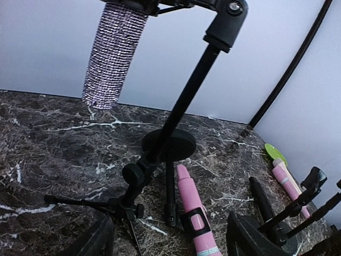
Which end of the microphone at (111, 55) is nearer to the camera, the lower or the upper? Upper.
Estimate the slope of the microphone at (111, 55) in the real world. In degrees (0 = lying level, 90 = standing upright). 85°.
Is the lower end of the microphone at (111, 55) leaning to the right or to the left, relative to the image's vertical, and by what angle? Left by 16°.
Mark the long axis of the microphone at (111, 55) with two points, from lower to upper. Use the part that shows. (99, 109) and (128, 2)
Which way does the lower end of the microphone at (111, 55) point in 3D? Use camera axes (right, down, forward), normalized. x=-0.36, y=0.80, z=0.47
